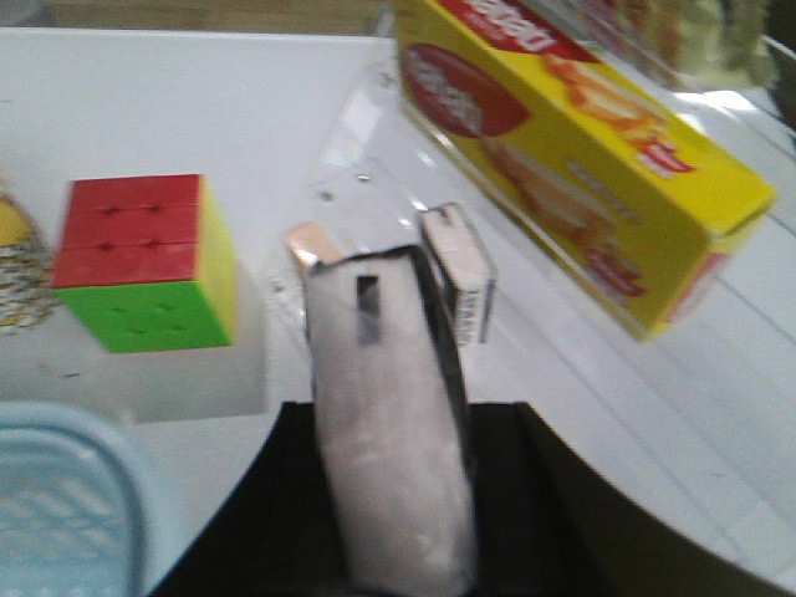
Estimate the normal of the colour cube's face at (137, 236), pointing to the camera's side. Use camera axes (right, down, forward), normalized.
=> x=0.04, y=-0.59, z=-0.81
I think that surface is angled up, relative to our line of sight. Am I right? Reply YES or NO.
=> YES
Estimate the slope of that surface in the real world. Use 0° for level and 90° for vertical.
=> 5°
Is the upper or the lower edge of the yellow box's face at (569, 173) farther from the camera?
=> lower
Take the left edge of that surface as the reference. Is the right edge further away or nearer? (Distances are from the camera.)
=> nearer
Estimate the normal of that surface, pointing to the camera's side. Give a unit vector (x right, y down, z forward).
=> x=-0.80, y=0.54, z=-0.27
